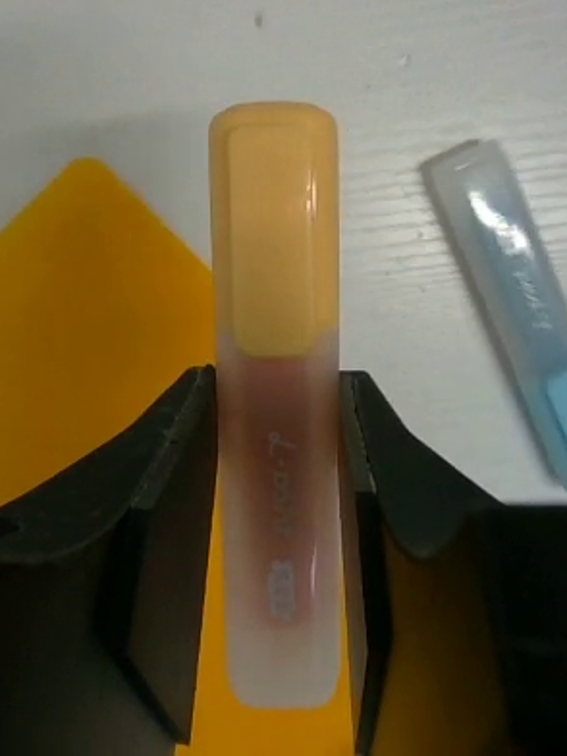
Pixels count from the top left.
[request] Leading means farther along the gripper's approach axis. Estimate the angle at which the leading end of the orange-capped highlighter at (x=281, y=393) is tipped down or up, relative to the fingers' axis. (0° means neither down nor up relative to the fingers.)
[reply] 49° up
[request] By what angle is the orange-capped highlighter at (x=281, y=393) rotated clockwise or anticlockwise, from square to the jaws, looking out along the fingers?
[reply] 1° anticlockwise
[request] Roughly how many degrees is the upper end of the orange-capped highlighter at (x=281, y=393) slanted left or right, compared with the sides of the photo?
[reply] 2° left
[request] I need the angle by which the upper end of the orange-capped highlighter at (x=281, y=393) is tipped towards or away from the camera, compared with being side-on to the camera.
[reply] 19° towards the camera
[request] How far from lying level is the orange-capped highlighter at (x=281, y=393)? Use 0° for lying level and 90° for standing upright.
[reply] 1°
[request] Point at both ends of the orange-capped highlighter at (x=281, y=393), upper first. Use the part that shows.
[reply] (x=273, y=103) and (x=290, y=707)
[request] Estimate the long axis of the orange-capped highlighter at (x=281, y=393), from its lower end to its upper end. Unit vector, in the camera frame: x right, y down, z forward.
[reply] (-0.03, -0.97, -0.26)
